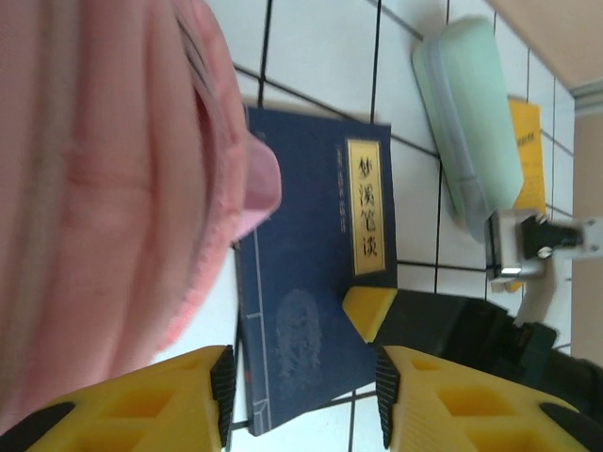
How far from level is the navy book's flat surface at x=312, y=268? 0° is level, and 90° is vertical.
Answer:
2 deg
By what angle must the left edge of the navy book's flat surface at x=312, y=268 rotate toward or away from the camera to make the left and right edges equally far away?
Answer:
turn it away from the camera by 40 deg
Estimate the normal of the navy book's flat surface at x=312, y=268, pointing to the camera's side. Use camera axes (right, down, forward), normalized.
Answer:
[0.62, -0.01, -0.78]
